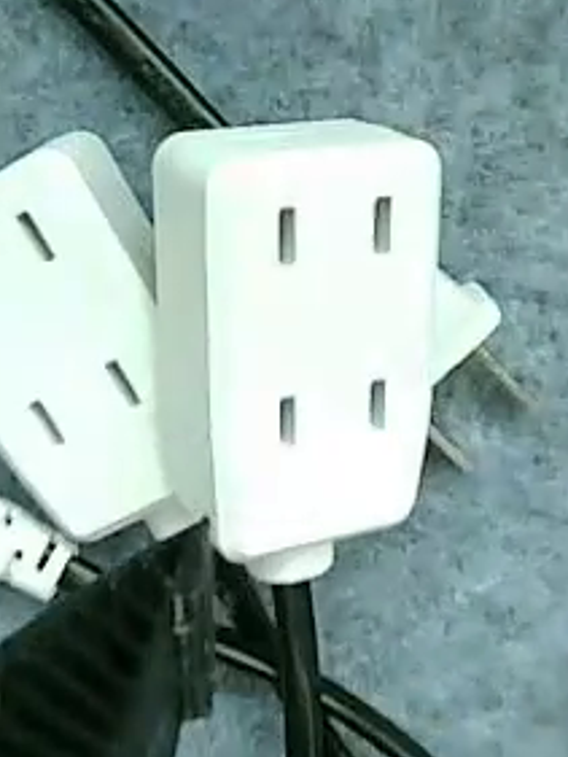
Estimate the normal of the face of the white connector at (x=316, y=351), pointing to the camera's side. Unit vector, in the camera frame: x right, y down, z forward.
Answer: (0.25, 0.25, -0.94)
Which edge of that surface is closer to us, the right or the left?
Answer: left
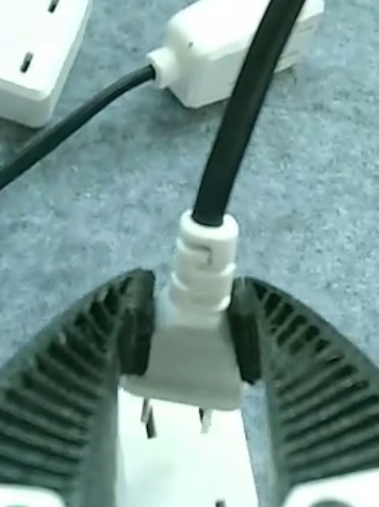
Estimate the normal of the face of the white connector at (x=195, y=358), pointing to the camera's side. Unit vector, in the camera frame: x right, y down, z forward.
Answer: (-0.11, 0.33, -0.94)
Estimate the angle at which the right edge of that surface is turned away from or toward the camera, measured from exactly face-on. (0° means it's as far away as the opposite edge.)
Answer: toward by 6°
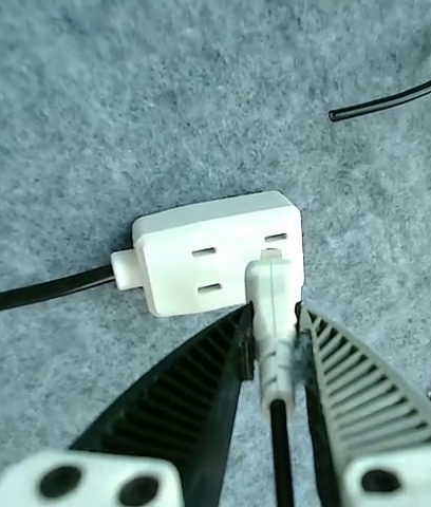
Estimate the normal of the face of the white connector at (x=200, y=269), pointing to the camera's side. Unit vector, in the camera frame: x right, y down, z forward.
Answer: (0.29, 0.35, -0.89)
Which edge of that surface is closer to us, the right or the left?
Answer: left
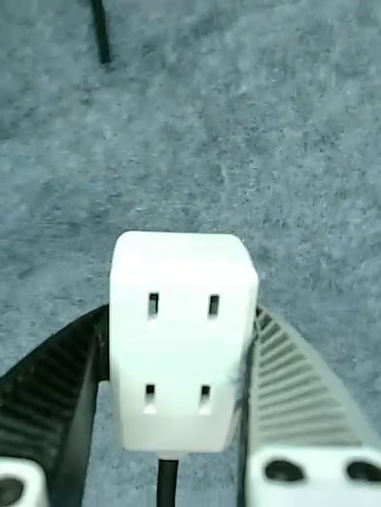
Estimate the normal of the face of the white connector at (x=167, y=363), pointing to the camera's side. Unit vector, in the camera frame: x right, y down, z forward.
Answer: (0.02, 0.43, -0.90)
